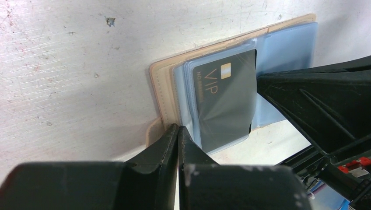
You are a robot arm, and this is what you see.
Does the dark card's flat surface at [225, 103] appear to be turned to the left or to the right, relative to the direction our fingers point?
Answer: Right
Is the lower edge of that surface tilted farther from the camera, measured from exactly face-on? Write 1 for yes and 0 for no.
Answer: 1
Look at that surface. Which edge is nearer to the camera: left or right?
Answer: Left
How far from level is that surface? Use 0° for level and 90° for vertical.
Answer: 4°
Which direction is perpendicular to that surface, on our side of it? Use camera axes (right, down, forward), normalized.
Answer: x=0.42, y=0.39, z=-0.82
